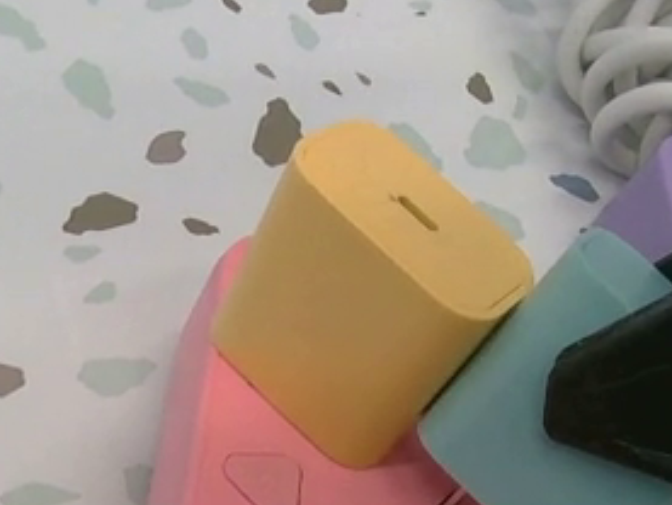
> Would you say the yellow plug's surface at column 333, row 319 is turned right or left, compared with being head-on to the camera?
Left.
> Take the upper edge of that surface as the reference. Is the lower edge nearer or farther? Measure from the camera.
Farther.
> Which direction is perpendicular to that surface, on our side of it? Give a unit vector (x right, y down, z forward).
x=-0.50, y=0.28, z=-0.82
